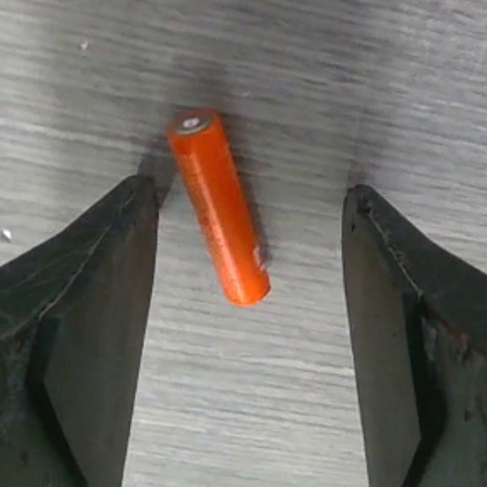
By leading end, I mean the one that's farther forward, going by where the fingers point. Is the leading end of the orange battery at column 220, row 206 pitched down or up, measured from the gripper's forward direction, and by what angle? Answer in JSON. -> {"direction": "up", "degrees": 65}
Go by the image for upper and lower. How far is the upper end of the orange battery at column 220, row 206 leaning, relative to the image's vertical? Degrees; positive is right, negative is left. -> -18
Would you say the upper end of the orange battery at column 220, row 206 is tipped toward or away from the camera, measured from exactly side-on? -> Toward.
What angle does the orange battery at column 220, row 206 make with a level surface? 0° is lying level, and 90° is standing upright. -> 3°.
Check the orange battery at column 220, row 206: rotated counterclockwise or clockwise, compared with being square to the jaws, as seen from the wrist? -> Counterclockwise.
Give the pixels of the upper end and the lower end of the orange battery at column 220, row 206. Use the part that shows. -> column 190, row 110 and column 252, row 304
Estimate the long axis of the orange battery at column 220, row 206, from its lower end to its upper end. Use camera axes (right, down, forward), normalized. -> x=-0.25, y=-0.79, z=-0.57
